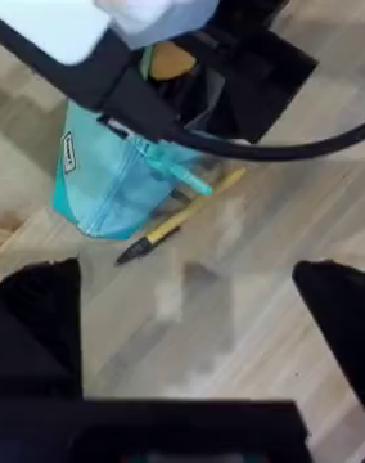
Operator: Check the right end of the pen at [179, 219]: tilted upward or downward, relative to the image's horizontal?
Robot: Up.
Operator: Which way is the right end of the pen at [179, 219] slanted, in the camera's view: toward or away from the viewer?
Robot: Away.
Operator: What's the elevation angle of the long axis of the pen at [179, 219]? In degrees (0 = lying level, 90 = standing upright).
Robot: 2°.
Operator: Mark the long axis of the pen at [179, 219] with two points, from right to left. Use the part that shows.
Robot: [244, 169] and [117, 266]
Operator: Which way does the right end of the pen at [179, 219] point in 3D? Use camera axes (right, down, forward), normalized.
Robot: [0.74, -0.58, 0.32]
